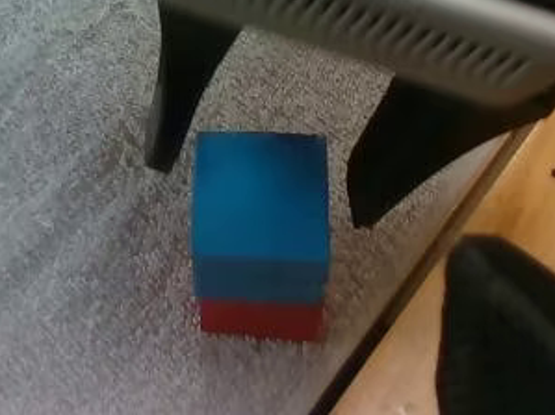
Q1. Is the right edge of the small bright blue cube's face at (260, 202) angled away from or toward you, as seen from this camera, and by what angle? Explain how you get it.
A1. Normal (right, down, forward): [0.05, -0.35, -0.93]
Result: 2 deg away from me

